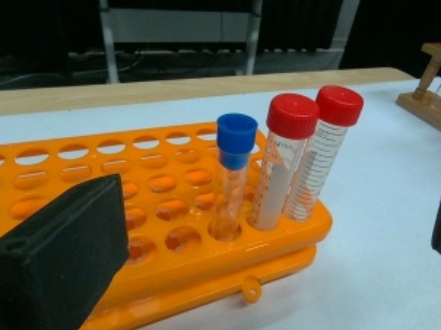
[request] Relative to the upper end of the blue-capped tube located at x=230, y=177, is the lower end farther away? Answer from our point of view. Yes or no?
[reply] Yes
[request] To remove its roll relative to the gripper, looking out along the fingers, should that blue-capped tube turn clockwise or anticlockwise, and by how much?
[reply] Turn it 8 deg anticlockwise
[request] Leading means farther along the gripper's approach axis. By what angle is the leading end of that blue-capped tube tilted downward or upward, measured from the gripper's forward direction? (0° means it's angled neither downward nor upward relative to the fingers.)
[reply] 64 deg downward
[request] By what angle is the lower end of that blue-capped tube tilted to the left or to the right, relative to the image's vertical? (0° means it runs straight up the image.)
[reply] 7 deg to the left
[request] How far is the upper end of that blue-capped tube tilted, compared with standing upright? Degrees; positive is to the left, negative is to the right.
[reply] 1
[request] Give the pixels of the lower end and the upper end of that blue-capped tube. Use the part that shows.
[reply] x=223, y=241 and x=238, y=114
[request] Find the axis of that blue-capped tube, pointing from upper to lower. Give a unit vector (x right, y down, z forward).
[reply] (-0.06, 0.75, 0.66)
